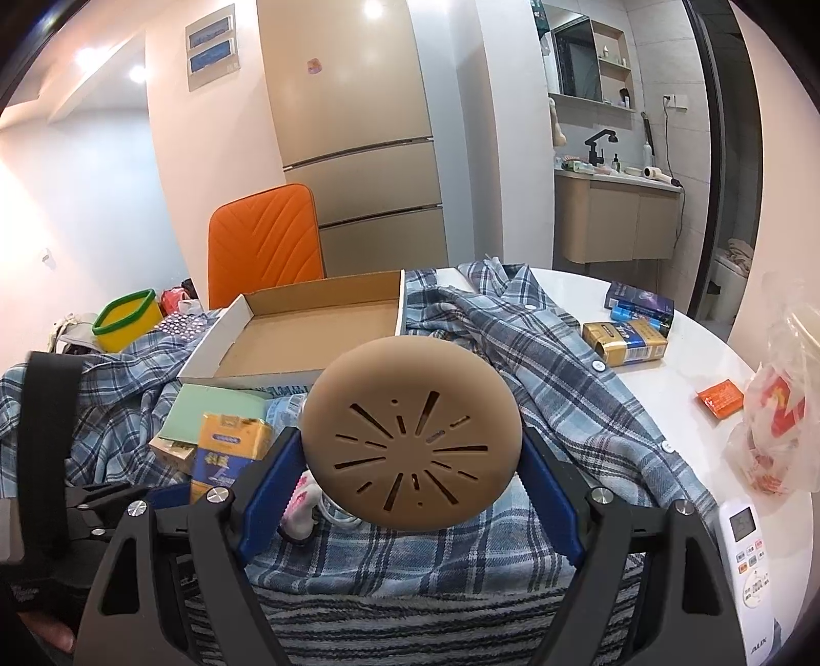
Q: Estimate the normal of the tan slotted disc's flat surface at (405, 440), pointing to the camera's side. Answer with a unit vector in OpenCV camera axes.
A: x=-0.07, y=0.16, z=-0.98
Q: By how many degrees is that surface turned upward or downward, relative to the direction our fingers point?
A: Up by 3 degrees.
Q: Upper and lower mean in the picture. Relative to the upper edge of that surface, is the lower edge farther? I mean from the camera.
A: Yes.
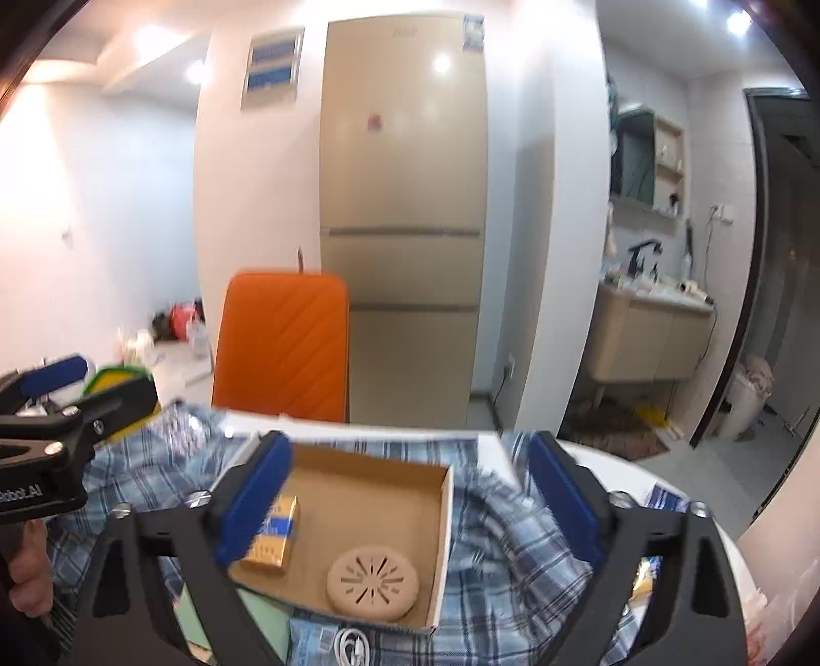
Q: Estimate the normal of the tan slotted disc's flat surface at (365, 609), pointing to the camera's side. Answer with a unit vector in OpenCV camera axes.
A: x=0.03, y=-0.91, z=-0.41
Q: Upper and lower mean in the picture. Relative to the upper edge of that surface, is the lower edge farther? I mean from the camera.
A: No.
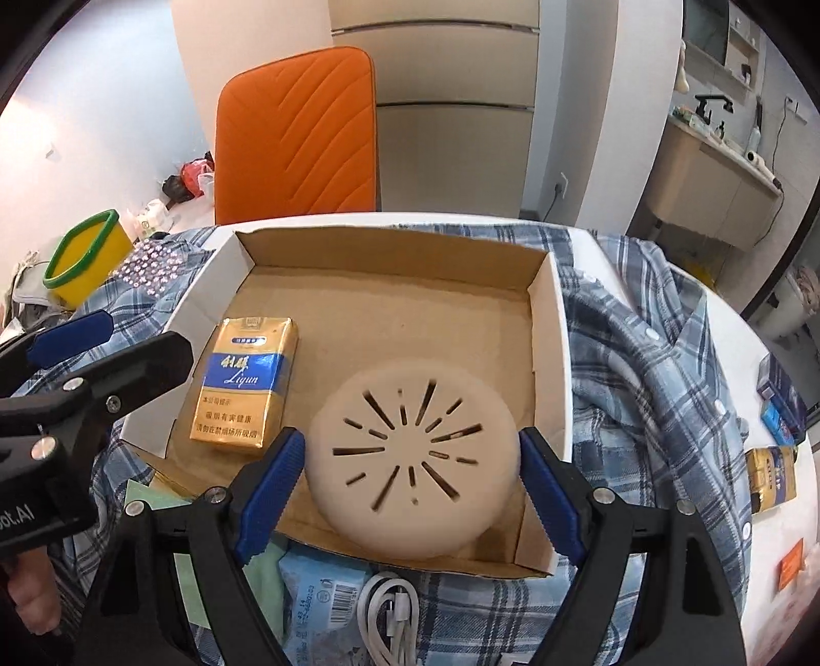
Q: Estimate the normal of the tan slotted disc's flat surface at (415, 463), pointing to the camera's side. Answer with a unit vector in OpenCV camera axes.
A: x=-0.11, y=-0.63, z=-0.77
